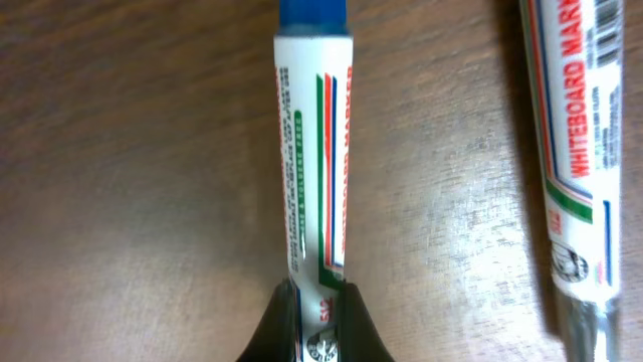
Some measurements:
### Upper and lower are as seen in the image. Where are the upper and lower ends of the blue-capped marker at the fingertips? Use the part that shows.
<315, 0> and <318, 361>

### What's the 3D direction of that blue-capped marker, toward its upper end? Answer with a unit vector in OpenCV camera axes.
(0.00, -0.93, -0.38)

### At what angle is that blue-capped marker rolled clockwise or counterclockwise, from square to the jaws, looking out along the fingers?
Counterclockwise by 1 degree.

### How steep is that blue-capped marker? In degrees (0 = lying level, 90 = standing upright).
3 degrees.

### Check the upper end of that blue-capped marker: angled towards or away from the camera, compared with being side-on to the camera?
Towards.

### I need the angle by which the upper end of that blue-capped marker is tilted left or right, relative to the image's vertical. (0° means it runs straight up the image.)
Left by 1 degree.

